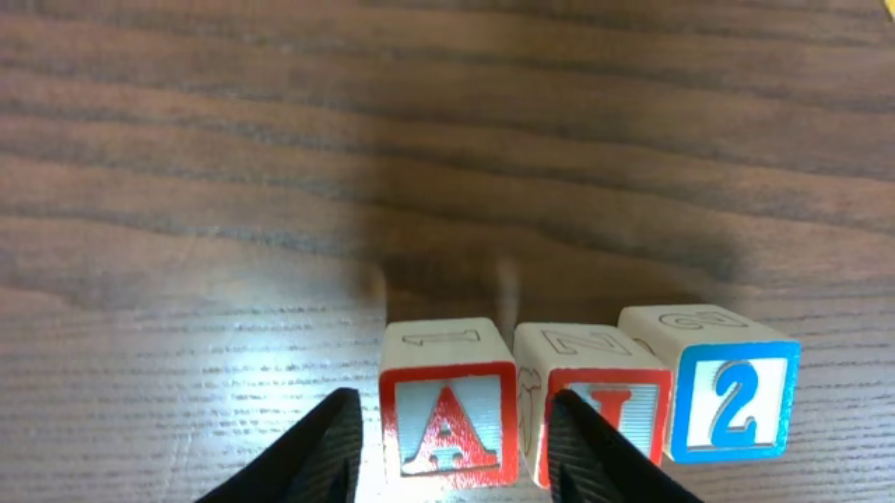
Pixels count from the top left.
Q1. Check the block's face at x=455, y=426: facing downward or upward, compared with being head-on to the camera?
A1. Down.

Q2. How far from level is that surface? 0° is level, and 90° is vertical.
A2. 1 deg.

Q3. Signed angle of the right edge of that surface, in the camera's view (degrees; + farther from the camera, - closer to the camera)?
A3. 7

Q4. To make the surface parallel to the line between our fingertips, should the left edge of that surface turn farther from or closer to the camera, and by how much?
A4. Turn it 5 deg farther from the camera.

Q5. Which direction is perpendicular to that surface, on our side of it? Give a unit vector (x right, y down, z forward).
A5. [0.08, 0.16, -0.98]

